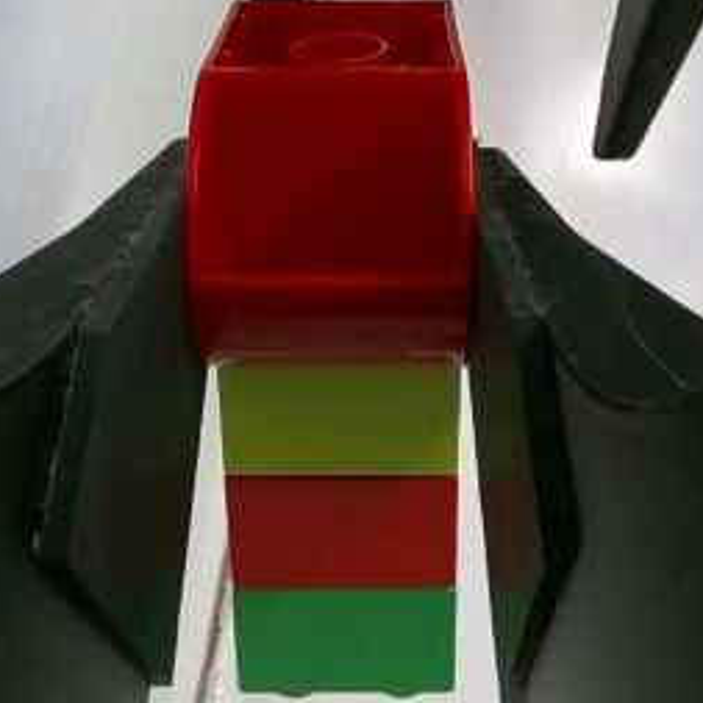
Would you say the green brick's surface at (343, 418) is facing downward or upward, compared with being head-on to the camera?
Downward

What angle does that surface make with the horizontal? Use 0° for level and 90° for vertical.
64°

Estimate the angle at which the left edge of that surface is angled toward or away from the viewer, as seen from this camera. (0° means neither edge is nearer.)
2° away from the viewer

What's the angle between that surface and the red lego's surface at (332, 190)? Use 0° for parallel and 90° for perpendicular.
43°

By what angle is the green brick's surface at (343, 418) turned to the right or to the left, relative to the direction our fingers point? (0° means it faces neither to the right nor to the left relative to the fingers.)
0°

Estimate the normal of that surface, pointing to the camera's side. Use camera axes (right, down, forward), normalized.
x=-0.02, y=0.65, z=-0.76

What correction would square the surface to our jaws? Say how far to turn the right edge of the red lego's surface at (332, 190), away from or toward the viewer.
Turn it 1° away from the viewer

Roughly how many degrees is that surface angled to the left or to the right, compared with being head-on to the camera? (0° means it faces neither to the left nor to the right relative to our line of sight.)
4° to the left

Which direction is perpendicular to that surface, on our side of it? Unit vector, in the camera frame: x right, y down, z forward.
x=-0.05, y=-0.05, z=-1.00

